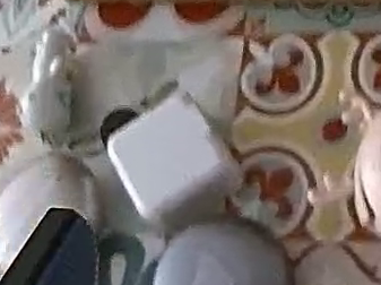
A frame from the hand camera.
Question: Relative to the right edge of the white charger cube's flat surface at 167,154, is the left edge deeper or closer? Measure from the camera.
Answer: Deeper.

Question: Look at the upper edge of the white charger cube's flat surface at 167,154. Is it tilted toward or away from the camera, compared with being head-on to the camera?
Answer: Away.

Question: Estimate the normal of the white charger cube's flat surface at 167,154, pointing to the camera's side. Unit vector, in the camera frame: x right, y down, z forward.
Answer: (-0.34, -0.35, -0.87)

